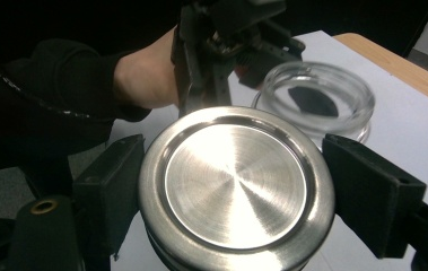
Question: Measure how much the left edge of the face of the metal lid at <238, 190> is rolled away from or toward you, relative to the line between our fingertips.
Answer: 0°

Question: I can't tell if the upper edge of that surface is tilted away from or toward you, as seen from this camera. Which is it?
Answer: away

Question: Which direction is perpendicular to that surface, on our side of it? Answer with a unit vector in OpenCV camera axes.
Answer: (0.01, -0.54, -0.84)

